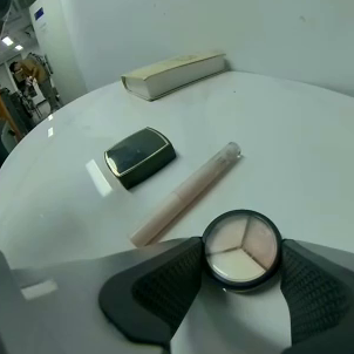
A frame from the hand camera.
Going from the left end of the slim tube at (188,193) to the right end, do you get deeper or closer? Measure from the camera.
deeper
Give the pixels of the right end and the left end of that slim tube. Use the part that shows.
(239,146) and (134,245)
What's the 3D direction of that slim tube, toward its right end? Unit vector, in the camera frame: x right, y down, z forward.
x=0.74, y=-0.64, z=0.22
